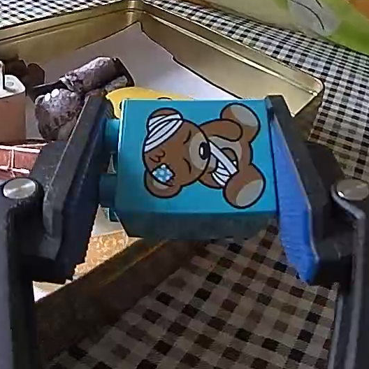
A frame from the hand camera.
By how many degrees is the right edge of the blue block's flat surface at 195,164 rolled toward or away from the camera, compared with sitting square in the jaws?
1° toward
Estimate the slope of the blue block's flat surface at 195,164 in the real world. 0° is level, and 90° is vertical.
29°
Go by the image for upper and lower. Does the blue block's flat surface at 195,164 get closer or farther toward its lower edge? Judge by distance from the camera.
Closer
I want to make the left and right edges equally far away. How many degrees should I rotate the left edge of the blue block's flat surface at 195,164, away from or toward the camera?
Turn it 1° away from the camera
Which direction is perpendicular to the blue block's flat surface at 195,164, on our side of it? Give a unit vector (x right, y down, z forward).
[0.00, -0.30, -0.95]
